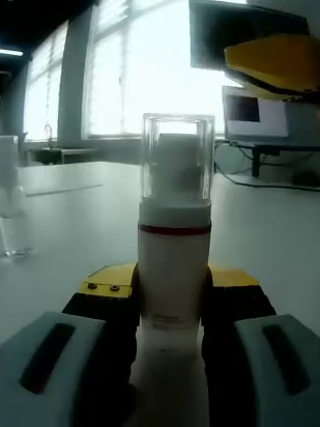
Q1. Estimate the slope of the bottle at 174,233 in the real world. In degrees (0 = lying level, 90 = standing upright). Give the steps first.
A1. Ends: upper 176,114; lower 168,350
Axis, lower to upper (right, down, forward): (0.01, -0.97, -0.24)
Up: (-0.01, -0.96, -0.29)
Result: 87°

